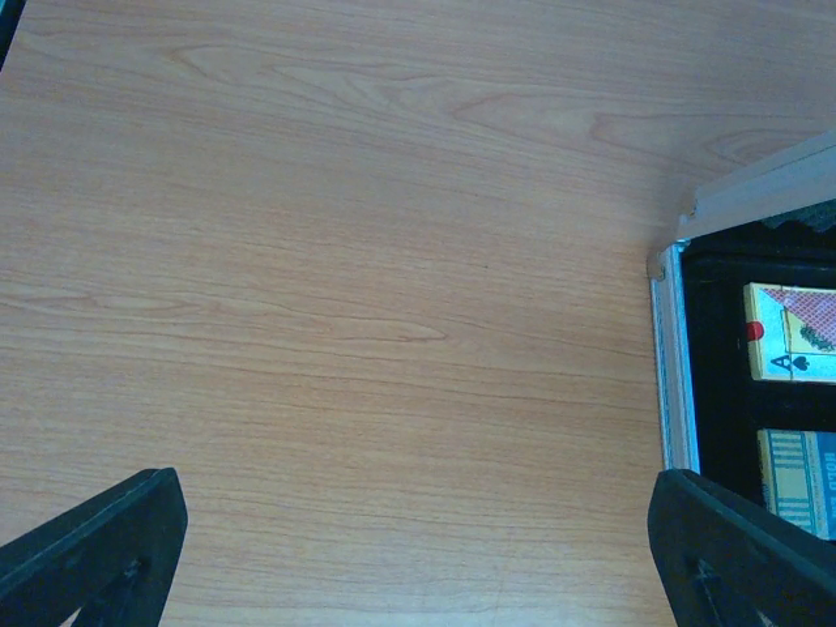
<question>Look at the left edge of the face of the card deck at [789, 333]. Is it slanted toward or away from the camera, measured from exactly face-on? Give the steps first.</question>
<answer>Normal (right, down, forward): x=0.11, y=-0.20, z=-0.97
Result: Toward</answer>
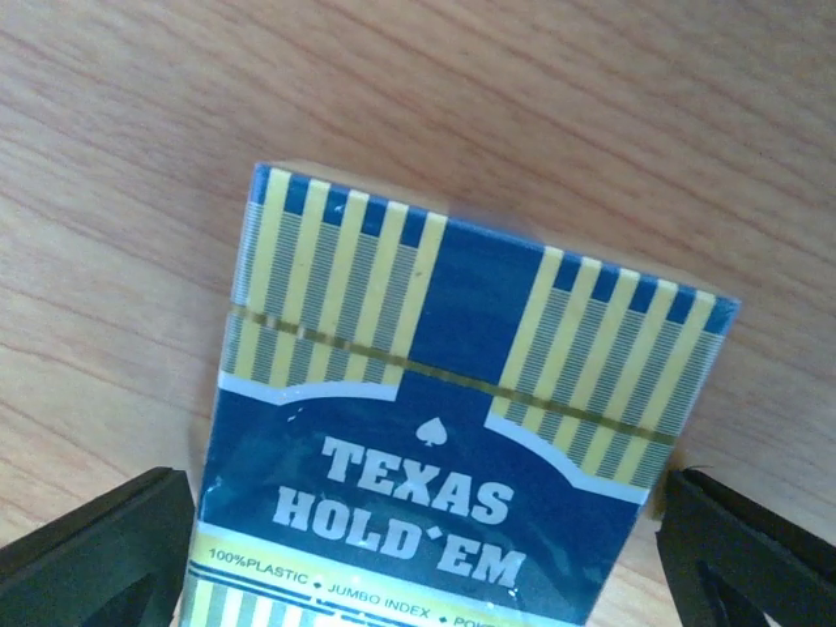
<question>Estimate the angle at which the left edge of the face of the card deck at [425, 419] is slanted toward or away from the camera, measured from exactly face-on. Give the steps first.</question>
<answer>Normal (right, down, forward): x=-0.07, y=0.31, z=-0.95
Result: 4 degrees away</answer>
